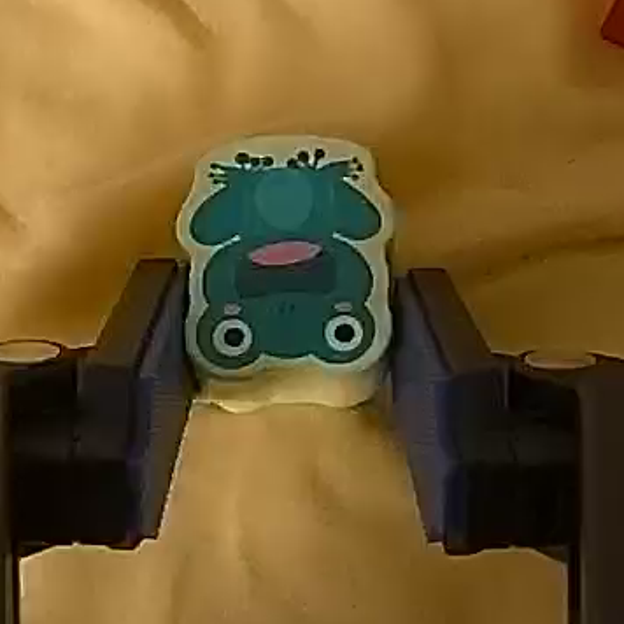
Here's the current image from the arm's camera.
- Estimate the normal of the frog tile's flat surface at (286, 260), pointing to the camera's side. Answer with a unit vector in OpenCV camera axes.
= [-0.07, -0.30, -0.95]
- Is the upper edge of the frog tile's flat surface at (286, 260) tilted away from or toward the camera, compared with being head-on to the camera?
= Away from the camera.
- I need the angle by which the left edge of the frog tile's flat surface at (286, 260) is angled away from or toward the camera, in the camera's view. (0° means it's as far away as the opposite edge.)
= 5 deg away from the camera.
